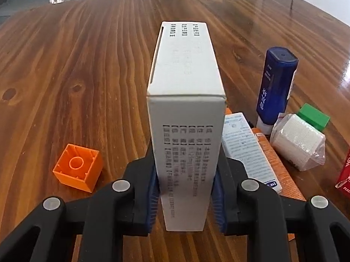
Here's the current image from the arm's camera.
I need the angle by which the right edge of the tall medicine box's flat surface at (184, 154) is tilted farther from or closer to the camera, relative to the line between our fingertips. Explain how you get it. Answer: Normal (right, down, forward): x=-0.06, y=0.70, z=-0.71
Line between the fingertips: x=1.00, y=0.01, z=-0.02
Result: 2 degrees closer.
